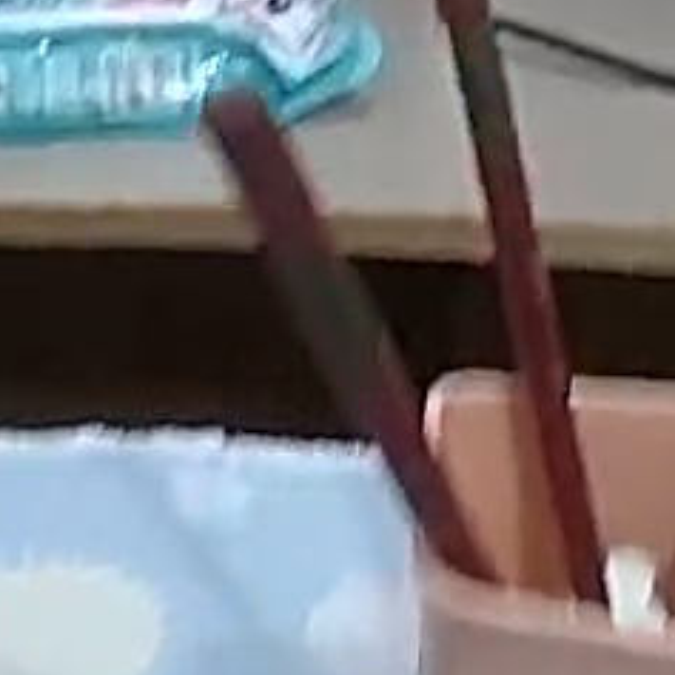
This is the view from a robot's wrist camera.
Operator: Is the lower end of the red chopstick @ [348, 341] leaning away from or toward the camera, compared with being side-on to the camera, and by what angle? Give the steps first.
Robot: Ends: lower [477, 592]; upper [221, 90]
Axis, upper to lower (right, down, forward): x=0.36, y=0.69, z=0.63
Result: 40° away.
